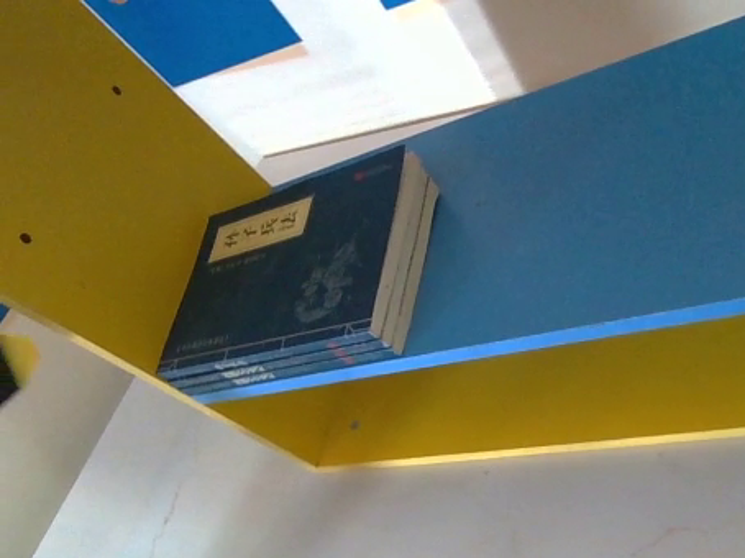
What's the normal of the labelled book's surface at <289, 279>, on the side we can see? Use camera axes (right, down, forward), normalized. (-0.62, -0.51, -0.60)
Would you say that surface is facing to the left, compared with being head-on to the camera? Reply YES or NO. YES
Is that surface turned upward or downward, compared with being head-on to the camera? up
